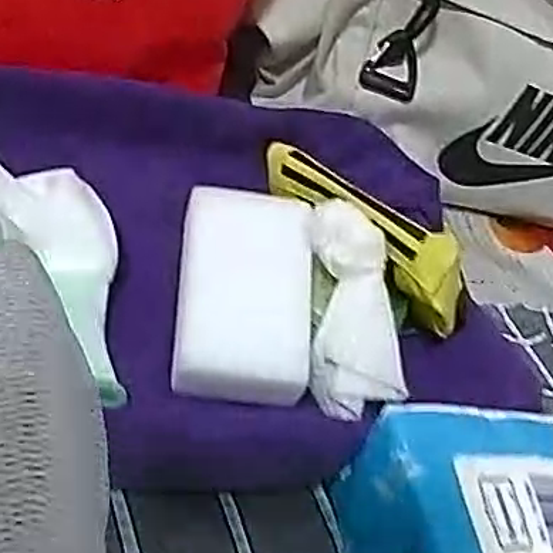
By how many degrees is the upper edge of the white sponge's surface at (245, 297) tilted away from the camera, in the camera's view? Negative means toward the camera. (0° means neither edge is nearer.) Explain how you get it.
Normal (right, down, forward): x=0.22, y=-0.42, z=-0.88
Result: 24

